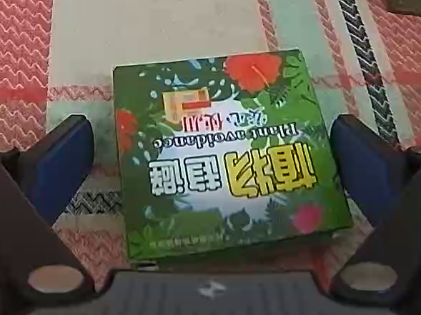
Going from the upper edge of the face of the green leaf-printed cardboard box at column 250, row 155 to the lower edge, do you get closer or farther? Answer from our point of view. Closer.
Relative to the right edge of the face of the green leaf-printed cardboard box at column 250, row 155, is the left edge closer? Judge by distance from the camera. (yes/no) Yes.
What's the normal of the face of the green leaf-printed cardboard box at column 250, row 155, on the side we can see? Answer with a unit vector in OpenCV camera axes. x=0.09, y=-0.52, z=-0.85
